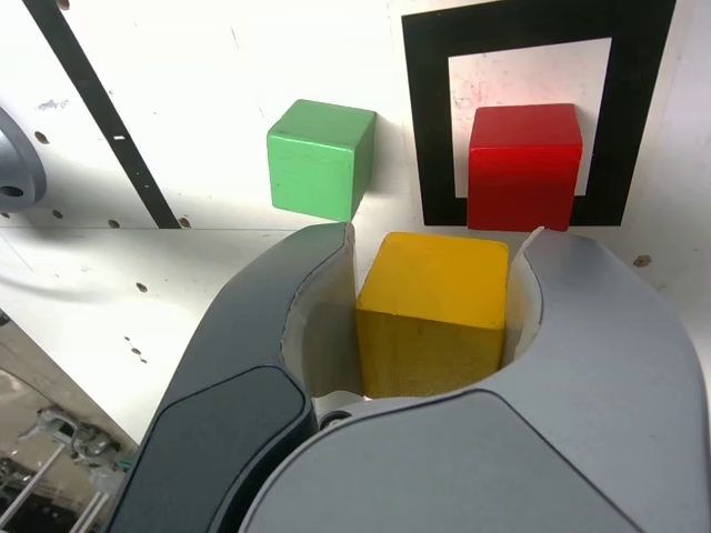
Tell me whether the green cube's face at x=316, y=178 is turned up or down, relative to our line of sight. down
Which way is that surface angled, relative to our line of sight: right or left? left
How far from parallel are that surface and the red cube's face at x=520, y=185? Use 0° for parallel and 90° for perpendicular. 2 degrees
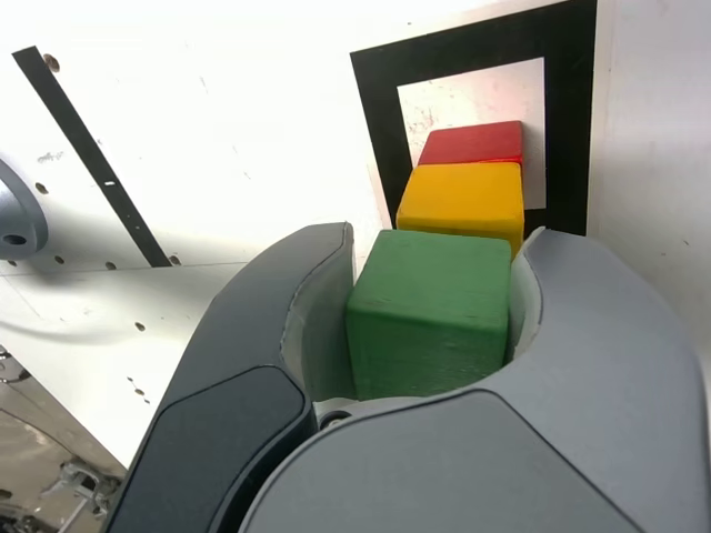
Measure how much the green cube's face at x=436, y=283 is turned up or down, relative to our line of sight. up by 46 degrees
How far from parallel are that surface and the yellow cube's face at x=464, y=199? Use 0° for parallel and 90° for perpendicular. 5 degrees
